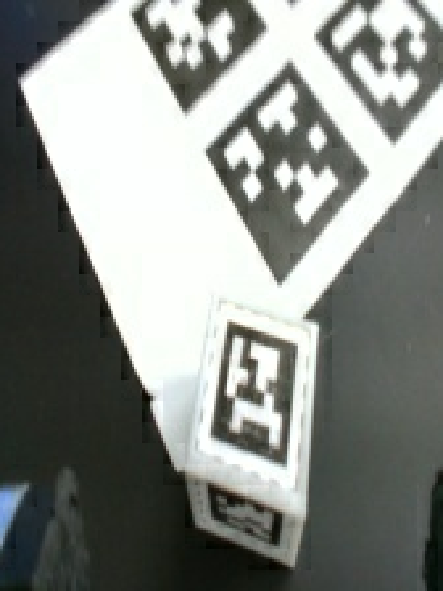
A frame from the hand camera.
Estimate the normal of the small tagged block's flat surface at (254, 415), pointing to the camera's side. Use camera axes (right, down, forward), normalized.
x=-0.05, y=-0.50, z=-0.86

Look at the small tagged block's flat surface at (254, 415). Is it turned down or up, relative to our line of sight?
up

